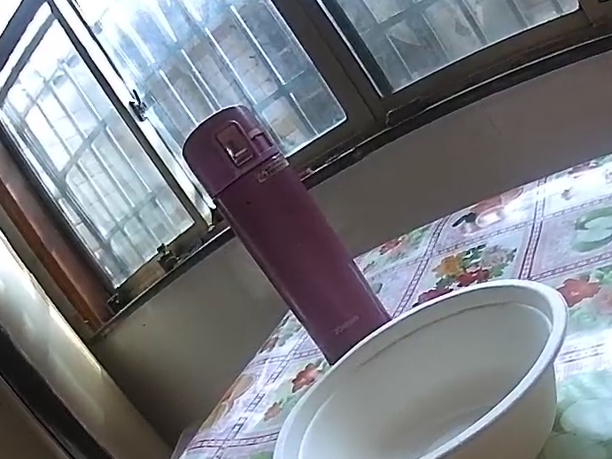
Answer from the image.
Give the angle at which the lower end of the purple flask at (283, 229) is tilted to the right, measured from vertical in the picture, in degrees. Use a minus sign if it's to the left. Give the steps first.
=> Ends: lower (358, 344); upper (210, 116)
Result: 33
